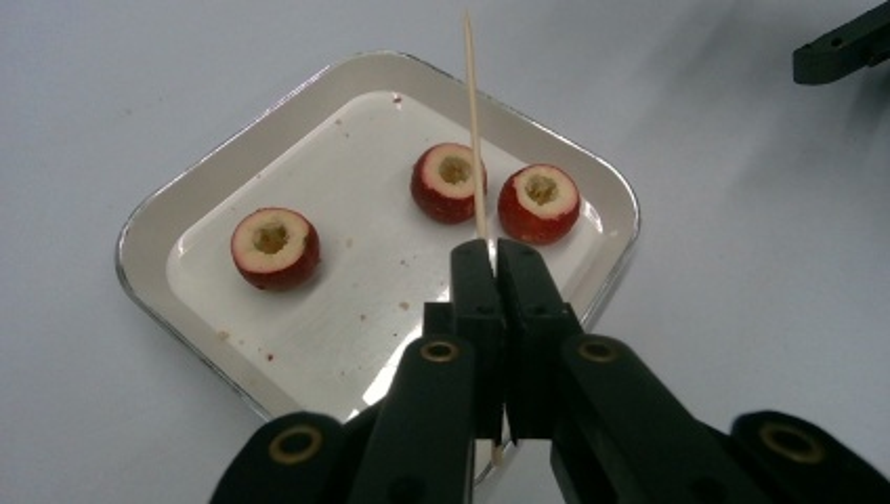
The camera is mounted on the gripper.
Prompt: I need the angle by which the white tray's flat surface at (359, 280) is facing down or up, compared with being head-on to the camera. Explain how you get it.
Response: Normal (right, down, forward): [0.05, -0.50, -0.87]
Result: Up by 27 degrees

